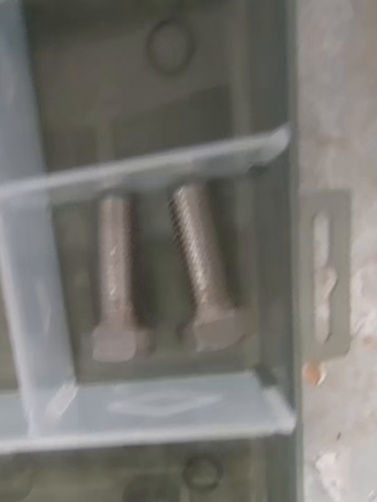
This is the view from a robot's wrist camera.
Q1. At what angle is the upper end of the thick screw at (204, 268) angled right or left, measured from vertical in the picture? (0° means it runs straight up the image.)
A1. 13 deg left

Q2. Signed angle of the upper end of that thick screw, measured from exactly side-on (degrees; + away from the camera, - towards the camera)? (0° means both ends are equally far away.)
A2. 4

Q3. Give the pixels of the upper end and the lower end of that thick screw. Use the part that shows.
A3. (184, 184) and (223, 348)

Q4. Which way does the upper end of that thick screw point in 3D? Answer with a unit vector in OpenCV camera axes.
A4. [-0.27, -0.96, 0.10]

